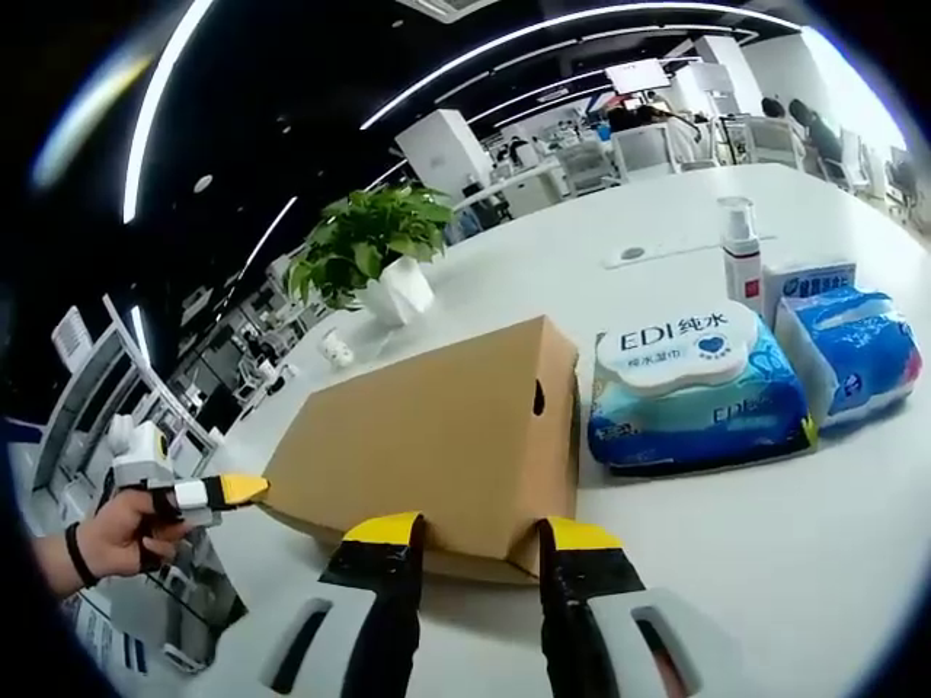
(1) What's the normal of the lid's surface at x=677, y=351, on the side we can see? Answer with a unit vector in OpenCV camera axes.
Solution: [-0.54, -0.76, -0.37]
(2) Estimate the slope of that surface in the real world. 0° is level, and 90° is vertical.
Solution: 5°
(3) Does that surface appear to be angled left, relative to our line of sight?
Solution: Yep
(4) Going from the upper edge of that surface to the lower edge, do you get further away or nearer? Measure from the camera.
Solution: Nearer
